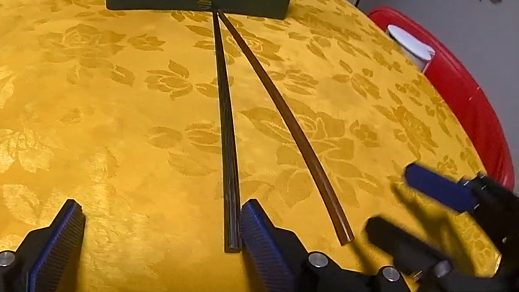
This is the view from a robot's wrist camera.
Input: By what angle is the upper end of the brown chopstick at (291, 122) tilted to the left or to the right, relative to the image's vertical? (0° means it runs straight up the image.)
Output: 29 degrees left
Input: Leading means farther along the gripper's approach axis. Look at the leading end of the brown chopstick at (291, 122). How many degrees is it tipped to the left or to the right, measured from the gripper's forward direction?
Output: 10 degrees left
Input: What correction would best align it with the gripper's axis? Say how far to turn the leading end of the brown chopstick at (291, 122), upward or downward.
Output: turn it 35 degrees down
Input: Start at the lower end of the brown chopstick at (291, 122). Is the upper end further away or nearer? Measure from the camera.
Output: further away
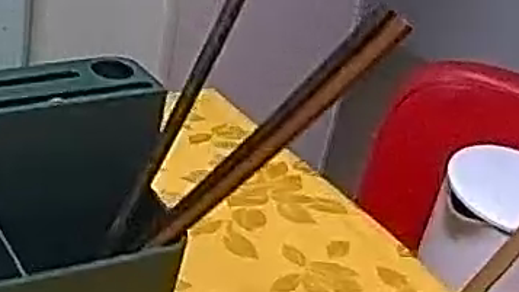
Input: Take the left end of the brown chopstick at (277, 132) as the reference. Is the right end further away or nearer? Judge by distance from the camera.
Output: nearer
